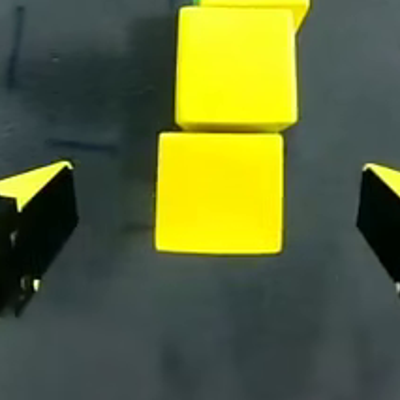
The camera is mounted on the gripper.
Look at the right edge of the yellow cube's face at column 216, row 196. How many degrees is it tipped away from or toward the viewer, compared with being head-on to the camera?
away by 2 deg
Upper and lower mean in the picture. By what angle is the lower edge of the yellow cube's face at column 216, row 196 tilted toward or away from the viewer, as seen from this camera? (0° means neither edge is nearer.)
away by 1 deg
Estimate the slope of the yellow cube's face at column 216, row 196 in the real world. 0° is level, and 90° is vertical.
4 deg
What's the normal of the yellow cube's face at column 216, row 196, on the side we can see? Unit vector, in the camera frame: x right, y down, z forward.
[-0.01, 0.02, -1.00]
